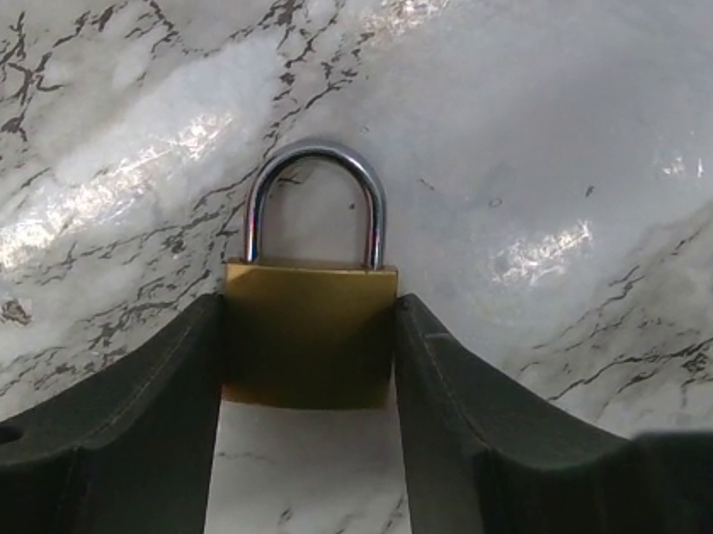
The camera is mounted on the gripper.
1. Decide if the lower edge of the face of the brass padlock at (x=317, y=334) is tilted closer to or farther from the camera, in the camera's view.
farther
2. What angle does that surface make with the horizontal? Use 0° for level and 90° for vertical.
2°
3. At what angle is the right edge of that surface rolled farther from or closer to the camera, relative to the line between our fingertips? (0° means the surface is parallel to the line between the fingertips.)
1° farther
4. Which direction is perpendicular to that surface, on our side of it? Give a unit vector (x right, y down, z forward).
[0.05, 0.22, -0.97]
